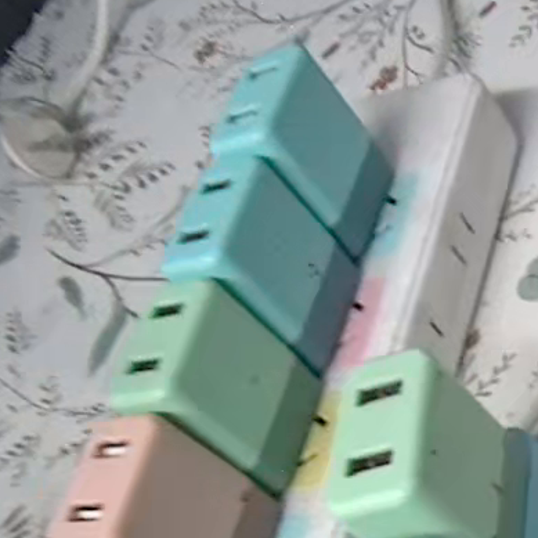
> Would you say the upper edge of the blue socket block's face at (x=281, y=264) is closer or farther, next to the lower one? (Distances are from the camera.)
Farther
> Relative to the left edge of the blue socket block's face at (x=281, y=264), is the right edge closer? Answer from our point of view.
No
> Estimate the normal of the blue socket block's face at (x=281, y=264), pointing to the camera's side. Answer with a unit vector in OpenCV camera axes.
[0.68, -0.19, -0.71]
